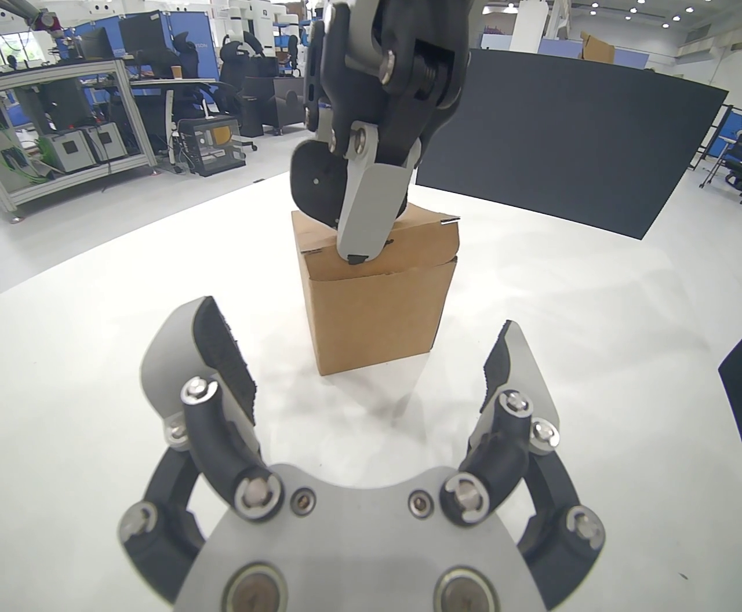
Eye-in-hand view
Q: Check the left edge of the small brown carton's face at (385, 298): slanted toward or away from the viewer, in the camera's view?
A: toward
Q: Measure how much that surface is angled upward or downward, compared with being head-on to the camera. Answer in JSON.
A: {"direction": "down", "degrees": 37}
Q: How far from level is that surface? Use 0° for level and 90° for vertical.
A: 86 degrees
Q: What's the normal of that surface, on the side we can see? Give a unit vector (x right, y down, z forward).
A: (0.27, 0.59, -0.76)
